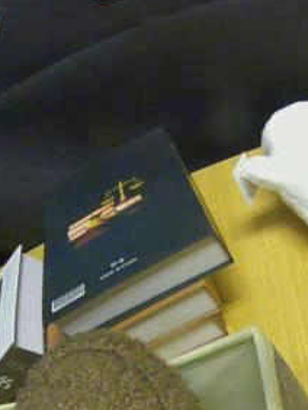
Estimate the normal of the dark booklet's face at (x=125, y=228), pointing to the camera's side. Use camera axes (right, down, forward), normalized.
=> (-0.50, -0.72, -0.48)
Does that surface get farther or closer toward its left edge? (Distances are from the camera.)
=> farther
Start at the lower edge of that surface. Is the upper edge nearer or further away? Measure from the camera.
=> further away
